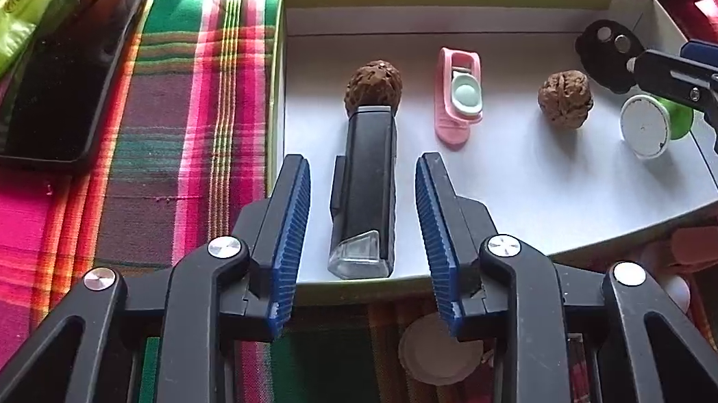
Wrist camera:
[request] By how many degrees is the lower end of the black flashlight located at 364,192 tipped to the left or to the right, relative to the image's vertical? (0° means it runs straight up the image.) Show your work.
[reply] Ends: lower 357,279; upper 371,105
Result: to the left by 4°
